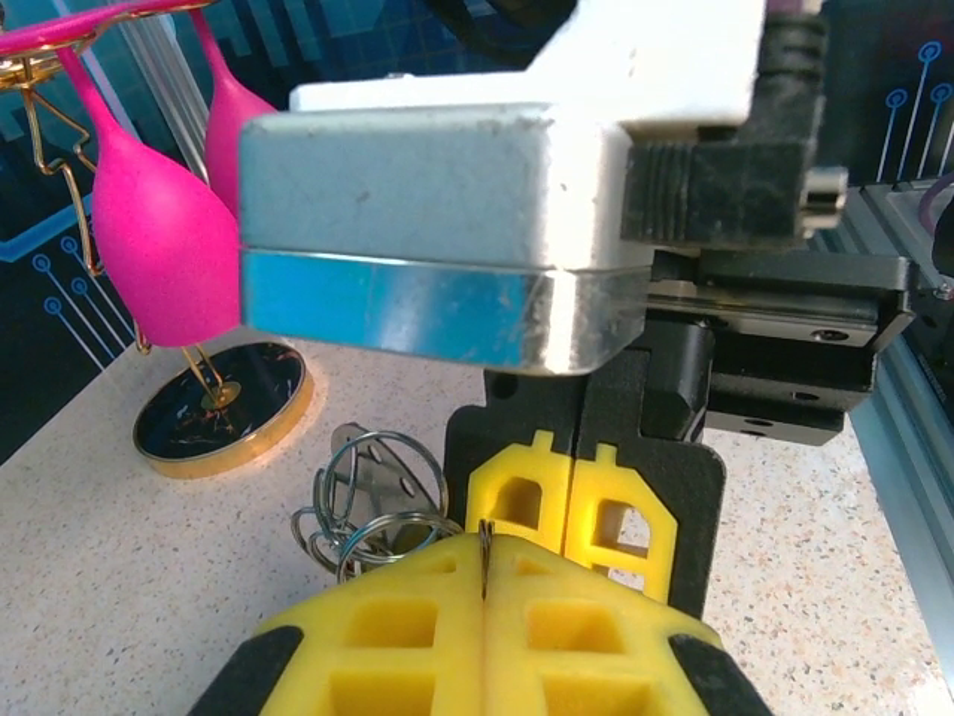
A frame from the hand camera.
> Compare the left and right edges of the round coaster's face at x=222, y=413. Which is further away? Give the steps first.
Normal (right, down, forward): x=-0.19, y=-0.77, z=-0.61
Result: the left edge
